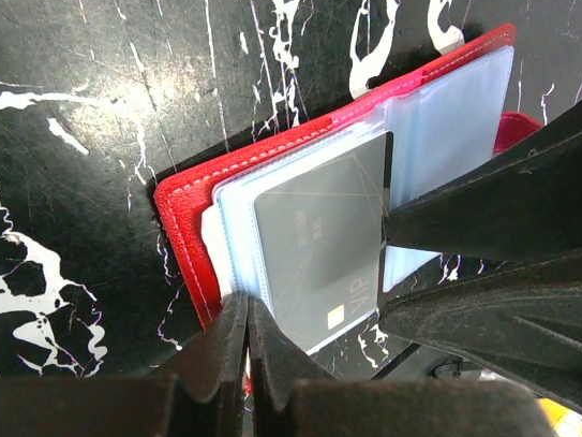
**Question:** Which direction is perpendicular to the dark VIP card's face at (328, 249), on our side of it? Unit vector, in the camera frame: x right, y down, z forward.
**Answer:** [0.63, 0.37, -0.68]

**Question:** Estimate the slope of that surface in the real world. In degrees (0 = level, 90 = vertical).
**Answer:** 0 degrees.

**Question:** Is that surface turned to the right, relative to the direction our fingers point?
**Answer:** Yes.

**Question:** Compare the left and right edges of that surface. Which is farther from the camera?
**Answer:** Right.

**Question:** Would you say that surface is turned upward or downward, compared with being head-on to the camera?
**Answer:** Down.

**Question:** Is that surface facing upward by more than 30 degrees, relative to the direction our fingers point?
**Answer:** No.

